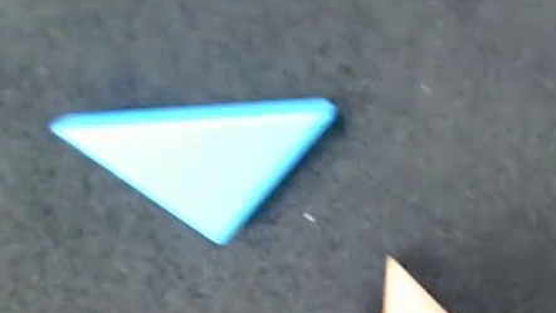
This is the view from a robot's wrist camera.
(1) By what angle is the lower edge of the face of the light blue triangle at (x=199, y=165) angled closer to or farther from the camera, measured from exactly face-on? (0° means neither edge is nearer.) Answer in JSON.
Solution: {"direction": "farther", "degrees": 13}
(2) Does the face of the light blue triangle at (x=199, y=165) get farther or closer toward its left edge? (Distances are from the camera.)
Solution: farther
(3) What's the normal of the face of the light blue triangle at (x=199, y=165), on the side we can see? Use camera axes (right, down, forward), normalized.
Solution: (-0.18, 0.19, -0.97)
